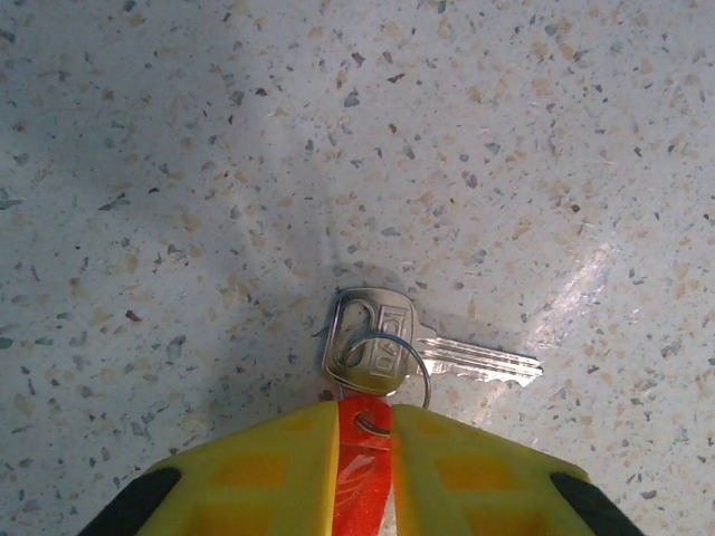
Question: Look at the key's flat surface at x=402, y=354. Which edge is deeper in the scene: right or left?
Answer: Right.

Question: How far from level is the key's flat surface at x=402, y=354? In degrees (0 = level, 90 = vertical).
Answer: 4°.

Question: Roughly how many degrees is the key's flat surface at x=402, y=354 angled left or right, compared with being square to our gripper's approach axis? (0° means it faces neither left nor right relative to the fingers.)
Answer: 9° right.

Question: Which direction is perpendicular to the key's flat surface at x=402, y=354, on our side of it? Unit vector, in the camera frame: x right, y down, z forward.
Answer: [0.11, -0.05, -0.99]

